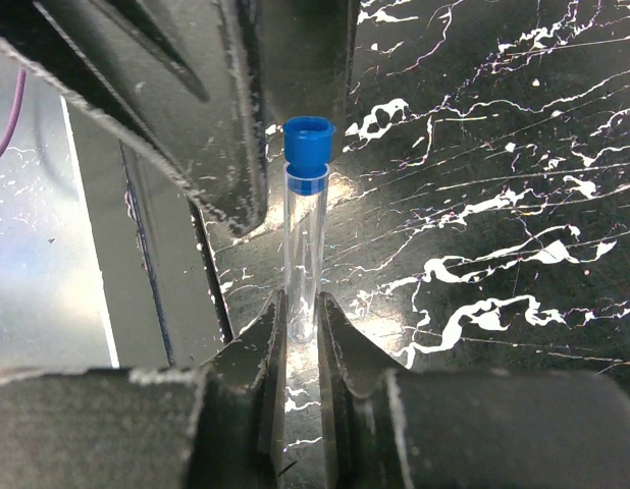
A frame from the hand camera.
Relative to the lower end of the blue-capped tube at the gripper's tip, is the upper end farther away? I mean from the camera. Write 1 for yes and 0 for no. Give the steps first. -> Ends: upper (307, 117); lower (302, 341)
Axis, lower to upper (right, down, forward): x=0.03, y=-0.69, z=-0.72
Result: 0
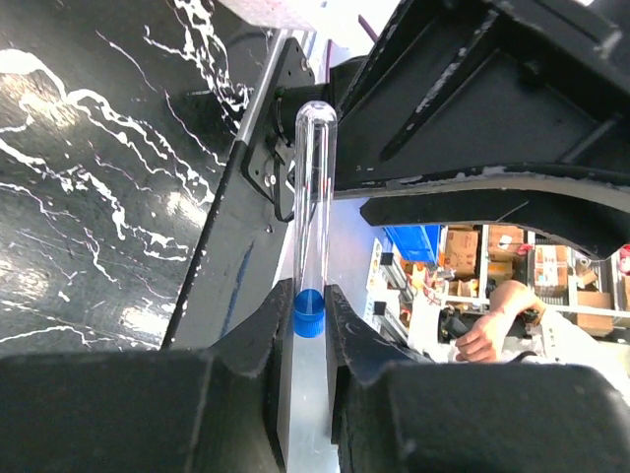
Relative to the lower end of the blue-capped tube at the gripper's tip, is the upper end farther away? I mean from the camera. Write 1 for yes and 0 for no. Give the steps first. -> Ends: upper (319, 101); lower (307, 337)
Axis, lower to upper (right, down, forward): x=0.05, y=-0.96, z=-0.29
Result: 0
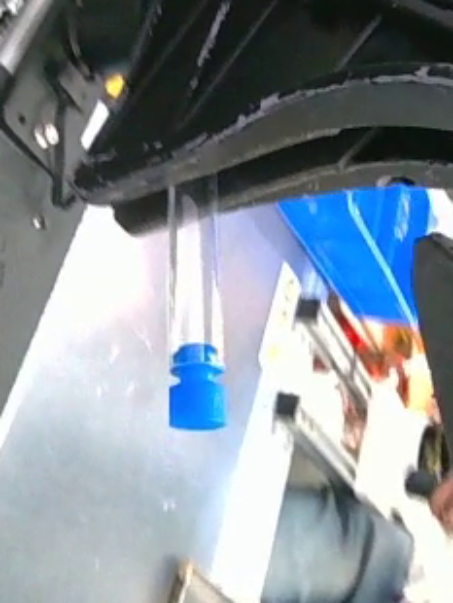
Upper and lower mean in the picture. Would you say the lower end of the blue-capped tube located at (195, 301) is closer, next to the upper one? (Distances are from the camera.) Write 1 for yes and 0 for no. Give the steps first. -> Ends: lower (199, 430); upper (191, 178)
Axis, upper to lower (right, down, forward): x=0.05, y=0.89, z=-0.46
Result: 1
